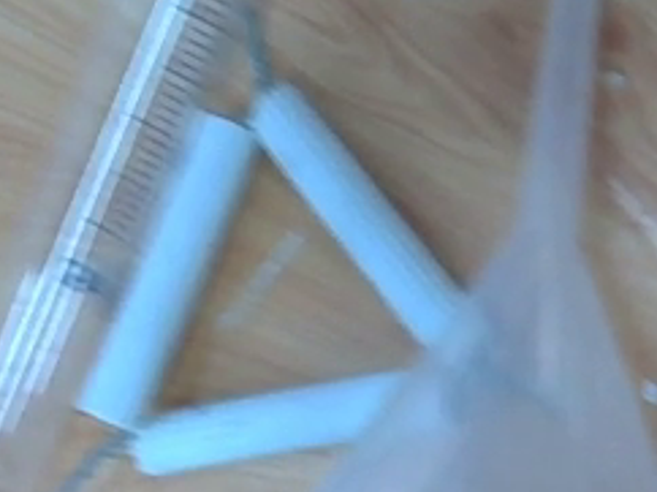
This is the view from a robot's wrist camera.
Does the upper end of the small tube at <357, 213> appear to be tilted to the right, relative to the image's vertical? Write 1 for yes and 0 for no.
0
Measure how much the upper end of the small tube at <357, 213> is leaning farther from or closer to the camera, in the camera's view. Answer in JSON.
{"direction": "farther", "degrees": 19}
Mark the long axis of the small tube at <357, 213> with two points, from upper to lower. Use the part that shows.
<261, 93> and <449, 328>
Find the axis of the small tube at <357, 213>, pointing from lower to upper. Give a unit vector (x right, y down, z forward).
x=-0.59, y=-0.74, z=0.31
